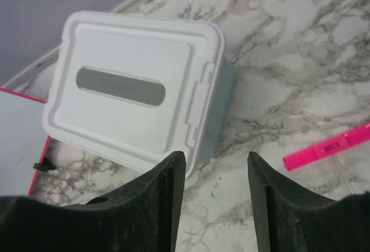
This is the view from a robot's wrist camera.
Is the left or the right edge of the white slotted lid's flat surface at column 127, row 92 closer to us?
right
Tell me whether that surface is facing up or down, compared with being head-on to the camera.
up
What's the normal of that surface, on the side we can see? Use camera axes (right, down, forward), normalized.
[-0.48, -0.08, -0.87]
